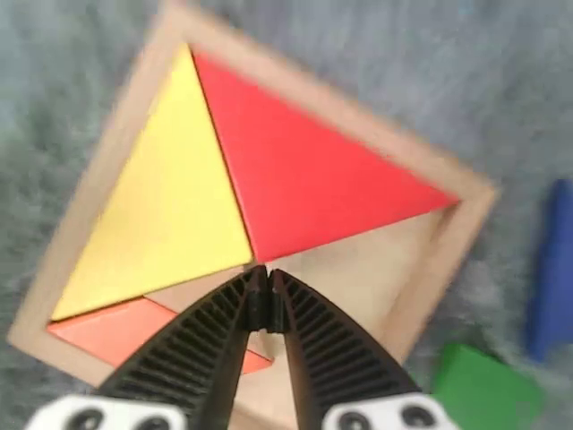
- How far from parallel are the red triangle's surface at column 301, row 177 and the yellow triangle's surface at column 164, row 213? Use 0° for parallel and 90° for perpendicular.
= 5 deg.
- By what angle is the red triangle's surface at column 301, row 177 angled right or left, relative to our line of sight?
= 5 deg right.
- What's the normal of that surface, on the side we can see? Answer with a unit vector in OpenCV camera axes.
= x=0.05, y=0.06, z=-1.00
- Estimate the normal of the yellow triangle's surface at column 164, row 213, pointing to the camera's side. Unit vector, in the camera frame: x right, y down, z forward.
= x=-0.03, y=0.08, z=-1.00
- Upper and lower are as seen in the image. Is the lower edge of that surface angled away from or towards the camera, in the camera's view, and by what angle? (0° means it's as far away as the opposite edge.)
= 5 deg away.
